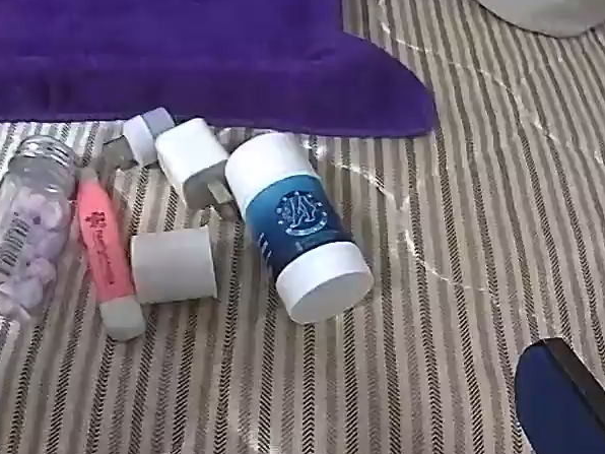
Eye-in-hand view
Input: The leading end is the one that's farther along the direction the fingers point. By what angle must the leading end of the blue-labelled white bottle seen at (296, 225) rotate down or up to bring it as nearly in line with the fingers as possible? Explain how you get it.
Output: Ends: upper (255, 137); lower (336, 314)
Axis, lower to upper (right, down, forward): x=-0.37, y=-0.80, z=0.48
Fingers: x=-0.08, y=-0.36, z=0.93
Result: turn it down by 37 degrees
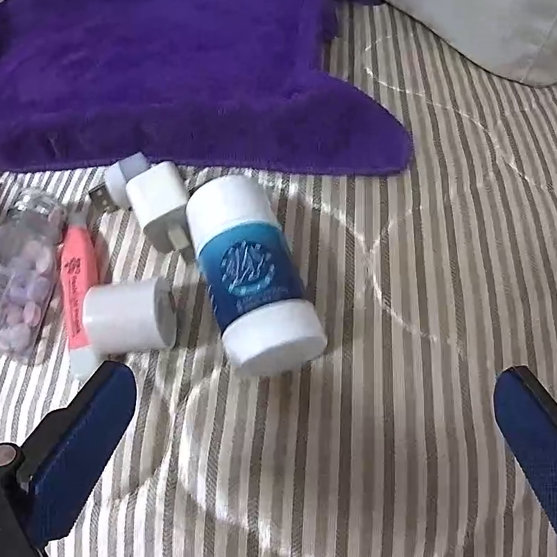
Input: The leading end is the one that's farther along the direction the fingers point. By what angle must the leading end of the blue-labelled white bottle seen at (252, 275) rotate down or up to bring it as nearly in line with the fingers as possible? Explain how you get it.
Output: Ends: upper (221, 177); lower (285, 373)
Axis, lower to upper (right, down, forward): x=-0.31, y=-0.85, z=0.43
Fingers: x=0.08, y=-0.33, z=0.94
Result: turn it down by 45 degrees
